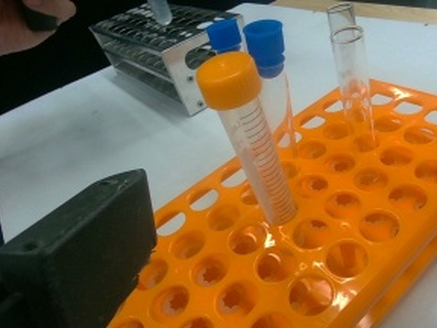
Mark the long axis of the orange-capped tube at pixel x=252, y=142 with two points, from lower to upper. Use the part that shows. x=284, y=222 and x=217, y=55
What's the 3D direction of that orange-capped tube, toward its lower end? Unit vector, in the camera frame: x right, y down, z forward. [0.35, 0.67, 0.65]
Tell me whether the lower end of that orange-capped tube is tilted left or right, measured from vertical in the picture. right
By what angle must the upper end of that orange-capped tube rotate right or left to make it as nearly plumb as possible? turn it right by 1 degree
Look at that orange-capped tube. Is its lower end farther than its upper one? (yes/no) yes
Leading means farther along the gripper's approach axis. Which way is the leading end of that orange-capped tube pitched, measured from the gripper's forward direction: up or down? down
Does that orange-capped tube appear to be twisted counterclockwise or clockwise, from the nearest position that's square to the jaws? counterclockwise
